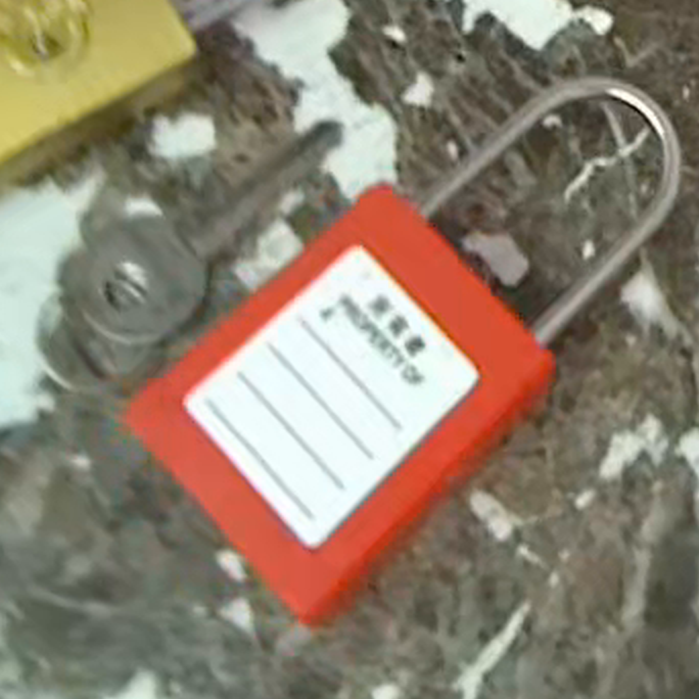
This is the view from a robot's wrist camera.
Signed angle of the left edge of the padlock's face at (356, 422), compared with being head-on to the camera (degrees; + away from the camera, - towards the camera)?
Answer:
5
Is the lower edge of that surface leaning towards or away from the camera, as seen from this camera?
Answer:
Towards.
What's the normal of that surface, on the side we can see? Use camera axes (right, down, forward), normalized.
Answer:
(-0.09, -0.22, -0.97)
